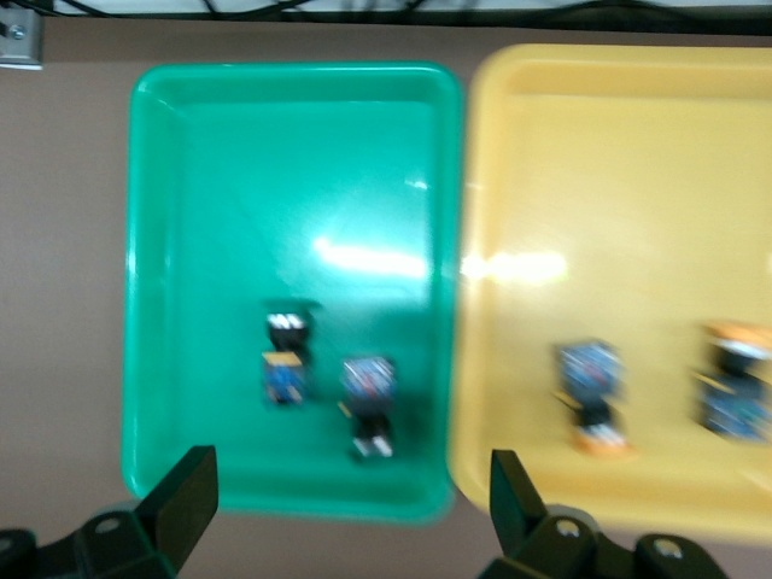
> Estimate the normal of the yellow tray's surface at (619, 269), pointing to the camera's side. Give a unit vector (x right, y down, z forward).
x=-0.09, y=0.01, z=-1.00
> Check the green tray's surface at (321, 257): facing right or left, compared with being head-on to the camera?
Left.
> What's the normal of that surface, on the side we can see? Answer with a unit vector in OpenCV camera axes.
x=-0.08, y=0.01, z=-1.00
